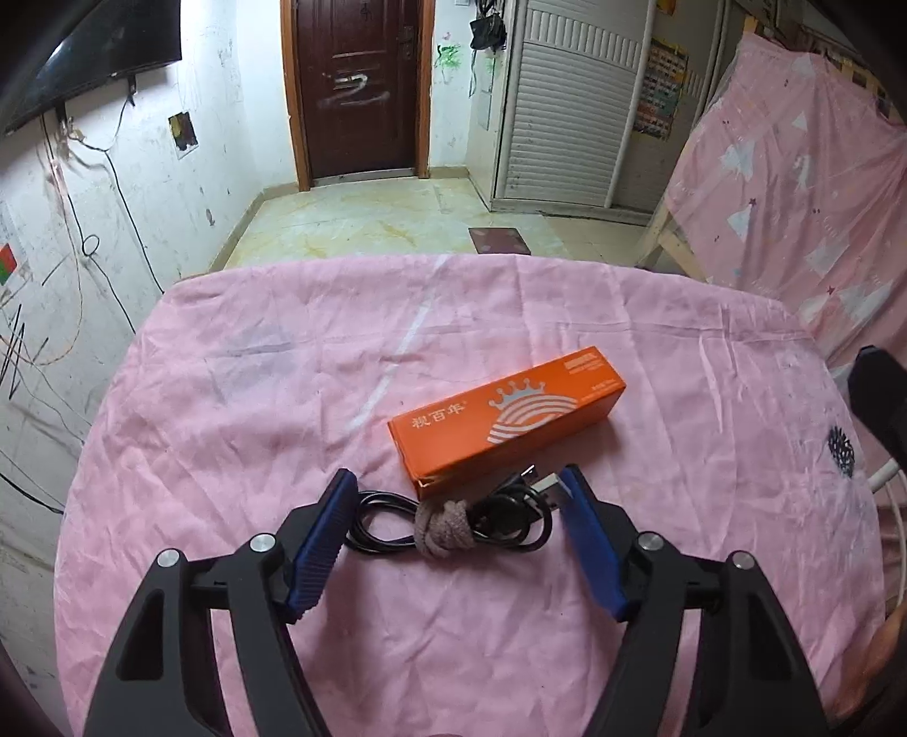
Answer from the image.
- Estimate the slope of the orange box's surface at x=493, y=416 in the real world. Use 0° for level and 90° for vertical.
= 0 degrees.
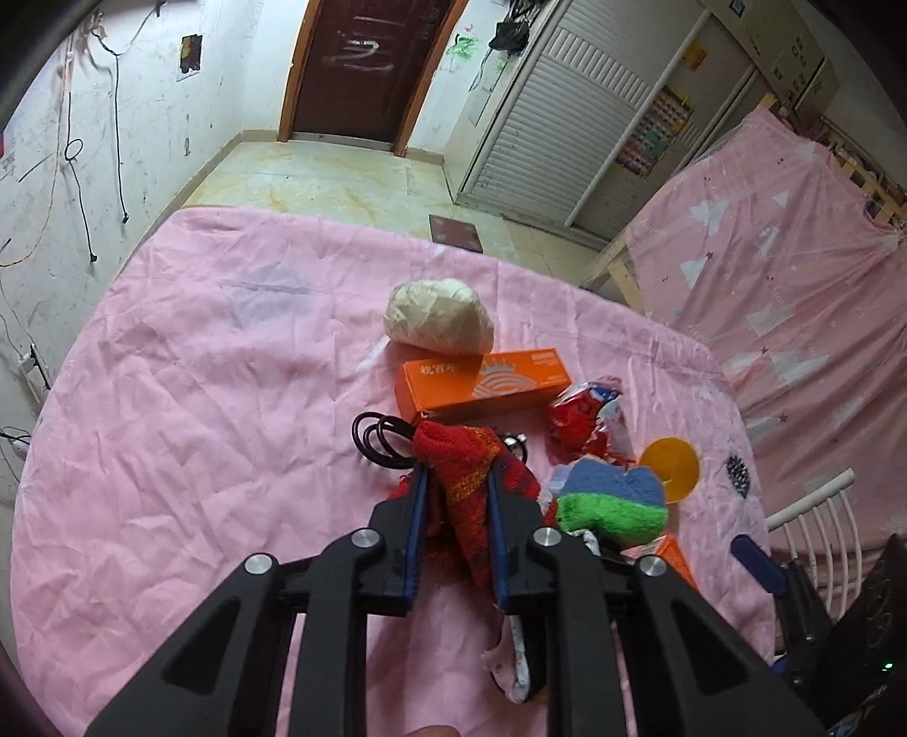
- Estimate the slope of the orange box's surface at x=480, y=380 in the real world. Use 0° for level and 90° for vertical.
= 1 degree.
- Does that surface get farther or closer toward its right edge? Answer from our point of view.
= Farther.
